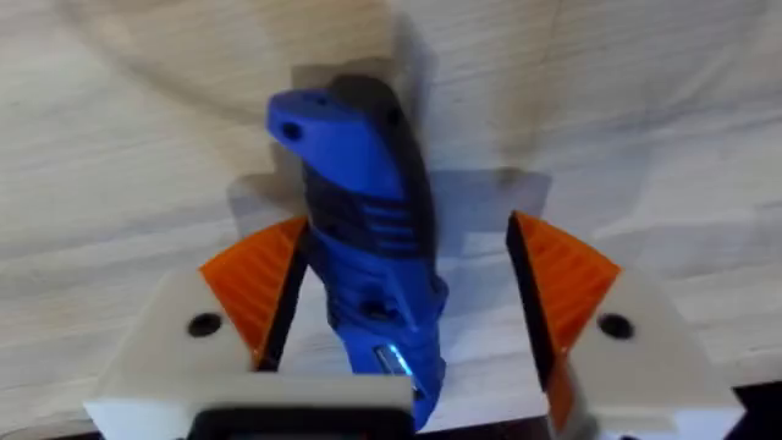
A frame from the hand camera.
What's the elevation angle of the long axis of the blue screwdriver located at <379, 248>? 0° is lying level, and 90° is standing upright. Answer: 5 degrees
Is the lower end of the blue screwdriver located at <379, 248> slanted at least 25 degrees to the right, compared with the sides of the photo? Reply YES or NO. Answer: NO
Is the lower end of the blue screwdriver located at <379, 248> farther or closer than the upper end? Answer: farther
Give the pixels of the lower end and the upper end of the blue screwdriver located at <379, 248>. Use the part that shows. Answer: <424, 427> and <336, 77>
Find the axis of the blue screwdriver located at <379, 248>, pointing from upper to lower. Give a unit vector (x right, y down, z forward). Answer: (0.18, 0.83, 0.53)
